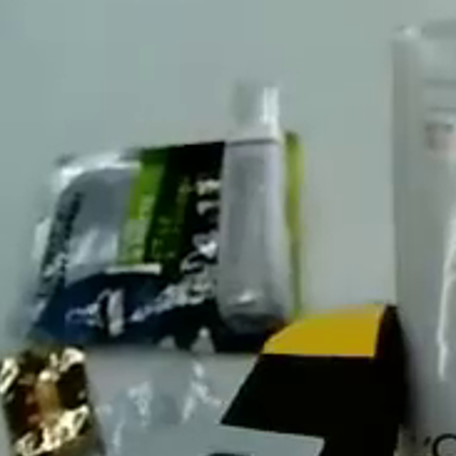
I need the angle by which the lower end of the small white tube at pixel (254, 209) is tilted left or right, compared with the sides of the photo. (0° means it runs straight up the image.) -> 1° left.
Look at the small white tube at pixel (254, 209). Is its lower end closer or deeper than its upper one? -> Closer.
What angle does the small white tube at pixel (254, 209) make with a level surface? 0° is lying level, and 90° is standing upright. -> 2°.
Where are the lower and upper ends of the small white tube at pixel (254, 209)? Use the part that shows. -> (256, 333) and (261, 85)
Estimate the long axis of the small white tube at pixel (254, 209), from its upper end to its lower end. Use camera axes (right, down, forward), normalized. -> x=-0.06, y=0.87, z=-0.49
